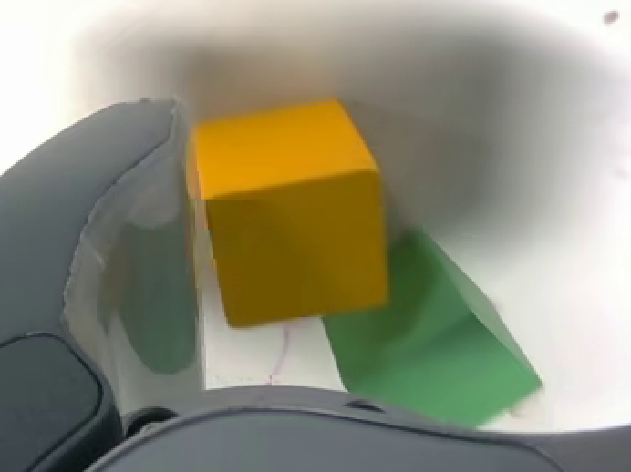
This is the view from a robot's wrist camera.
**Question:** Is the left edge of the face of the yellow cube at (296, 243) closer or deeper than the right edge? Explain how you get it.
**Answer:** Normal (right, down, forward): [0.22, 0.52, -0.82]
Result: closer

